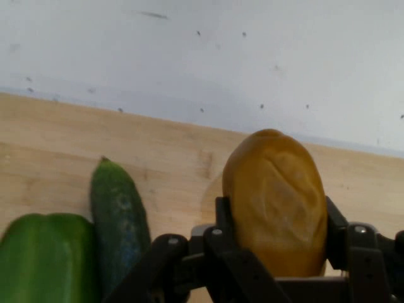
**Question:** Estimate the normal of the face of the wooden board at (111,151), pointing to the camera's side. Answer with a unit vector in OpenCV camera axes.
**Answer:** [-0.06, -0.27, -0.96]

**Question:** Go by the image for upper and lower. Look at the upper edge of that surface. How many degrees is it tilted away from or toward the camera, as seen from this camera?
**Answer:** 16° away.

